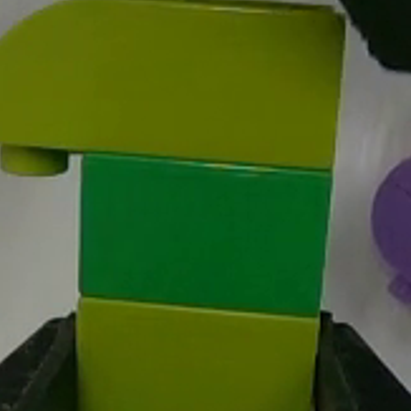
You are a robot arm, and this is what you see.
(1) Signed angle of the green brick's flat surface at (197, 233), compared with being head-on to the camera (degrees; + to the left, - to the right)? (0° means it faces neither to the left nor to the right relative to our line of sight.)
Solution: 6
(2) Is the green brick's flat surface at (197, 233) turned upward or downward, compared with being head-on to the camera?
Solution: down
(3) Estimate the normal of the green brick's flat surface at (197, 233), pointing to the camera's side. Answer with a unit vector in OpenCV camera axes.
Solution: (-0.10, 0.23, -0.97)
